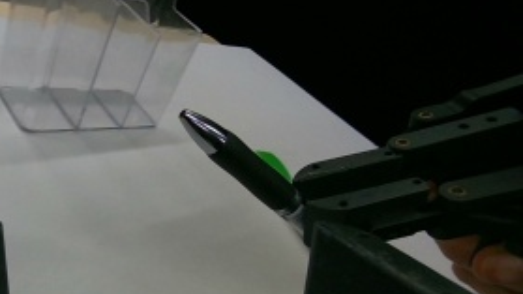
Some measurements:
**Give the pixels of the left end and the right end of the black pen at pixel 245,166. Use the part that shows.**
182,111 and 310,223

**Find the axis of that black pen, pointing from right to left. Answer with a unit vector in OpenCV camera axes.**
[-0.61, -0.59, -0.53]

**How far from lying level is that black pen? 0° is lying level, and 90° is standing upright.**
20 deg.

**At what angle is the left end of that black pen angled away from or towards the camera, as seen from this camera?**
33 deg towards the camera.

